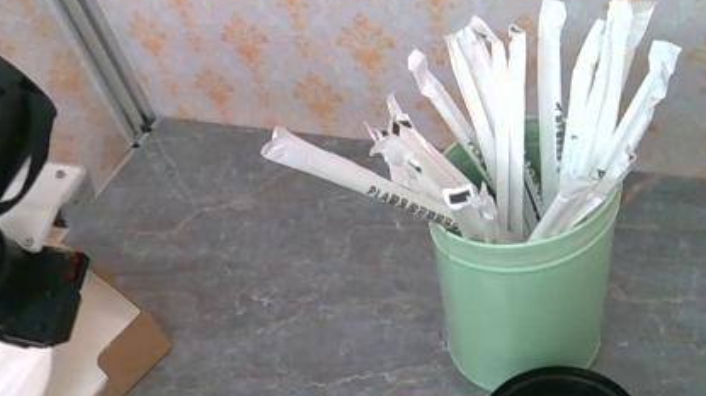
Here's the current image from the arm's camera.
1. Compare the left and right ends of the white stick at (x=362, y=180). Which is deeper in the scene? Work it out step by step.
Ends: right (x=460, y=223); left (x=266, y=139)
Axis, left to right (right, down, forward): (0.67, 0.27, 0.69)
Result: right
